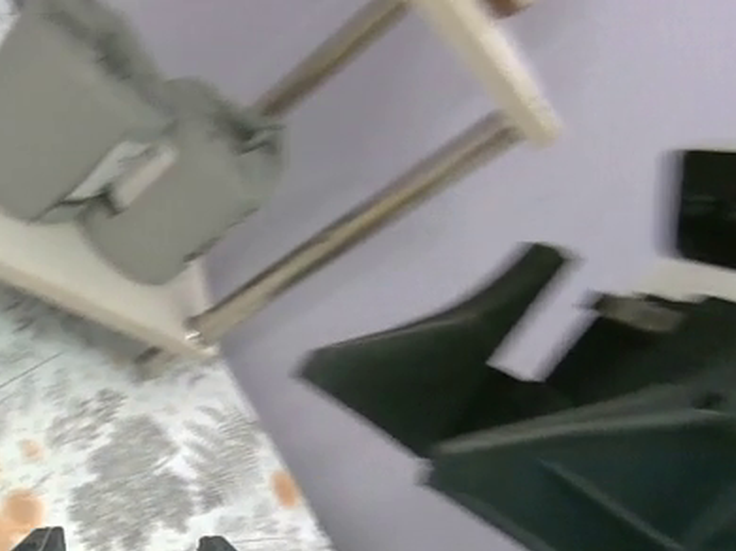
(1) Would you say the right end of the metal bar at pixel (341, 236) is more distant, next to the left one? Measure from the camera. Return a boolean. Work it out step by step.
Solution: Ends: right (511, 121); left (196, 333)
Axis, left to right (right, down, forward): [0.81, -0.49, -0.33]
Result: false
